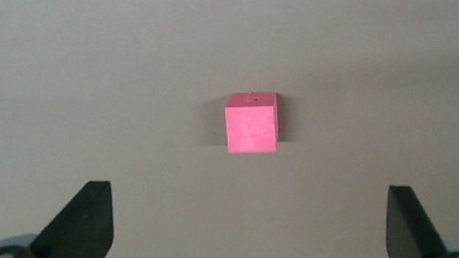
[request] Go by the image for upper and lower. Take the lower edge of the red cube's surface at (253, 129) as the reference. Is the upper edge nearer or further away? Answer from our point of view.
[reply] Nearer.
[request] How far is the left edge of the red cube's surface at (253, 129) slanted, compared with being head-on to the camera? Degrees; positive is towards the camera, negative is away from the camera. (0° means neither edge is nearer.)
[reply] -4
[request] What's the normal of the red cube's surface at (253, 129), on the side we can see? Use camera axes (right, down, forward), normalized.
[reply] (-0.12, 0.33, -0.94)
